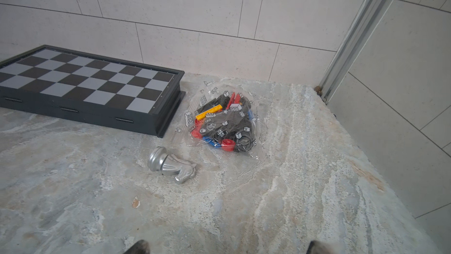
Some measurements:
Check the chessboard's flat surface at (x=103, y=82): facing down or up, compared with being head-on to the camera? up
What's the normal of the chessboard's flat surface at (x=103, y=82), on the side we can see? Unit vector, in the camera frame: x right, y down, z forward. (0.13, -0.77, -0.63)
